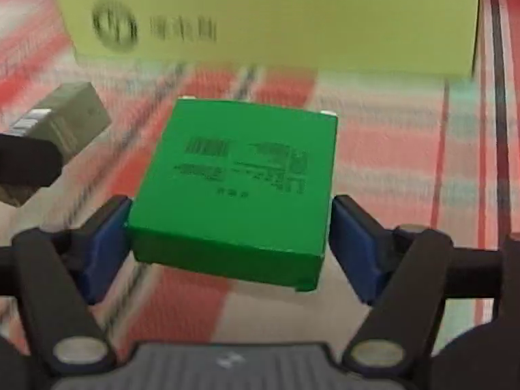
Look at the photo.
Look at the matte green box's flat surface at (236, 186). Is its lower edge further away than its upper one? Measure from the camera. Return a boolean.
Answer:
false
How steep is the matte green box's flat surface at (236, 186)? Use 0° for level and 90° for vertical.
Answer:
7 degrees
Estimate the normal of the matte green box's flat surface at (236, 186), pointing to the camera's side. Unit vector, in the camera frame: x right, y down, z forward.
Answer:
x=-0.01, y=-0.62, z=-0.78
